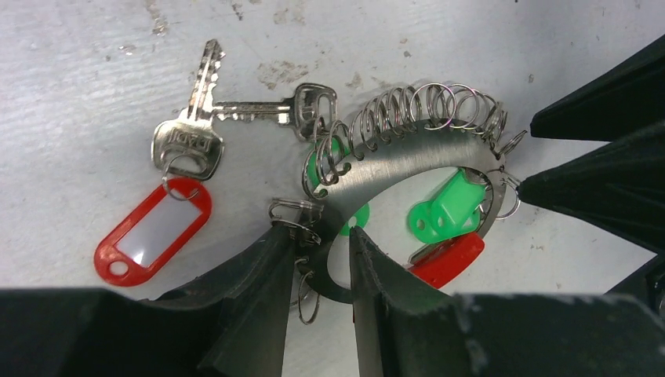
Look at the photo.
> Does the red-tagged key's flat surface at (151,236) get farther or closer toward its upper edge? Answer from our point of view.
closer
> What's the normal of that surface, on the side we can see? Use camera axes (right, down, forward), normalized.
(0.42, 0.14, -0.90)
